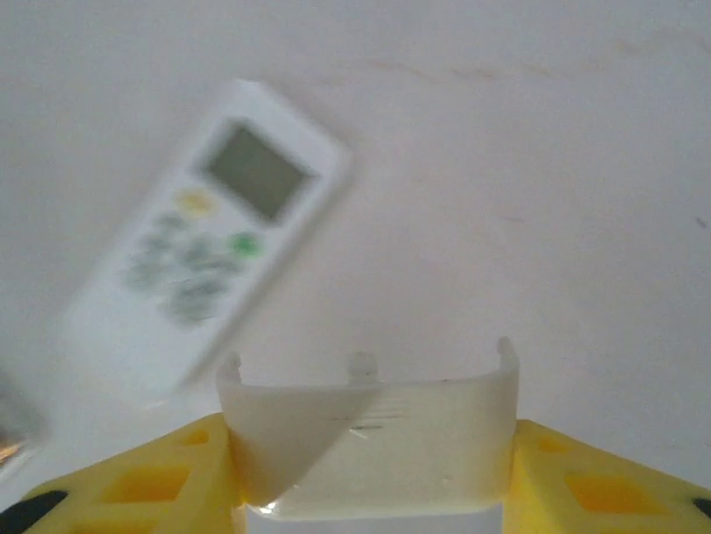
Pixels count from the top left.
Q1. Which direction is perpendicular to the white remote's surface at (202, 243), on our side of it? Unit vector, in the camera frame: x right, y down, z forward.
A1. x=-0.07, y=0.05, z=-1.00

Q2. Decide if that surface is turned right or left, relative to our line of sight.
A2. Left

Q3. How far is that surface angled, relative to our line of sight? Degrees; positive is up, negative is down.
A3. 0

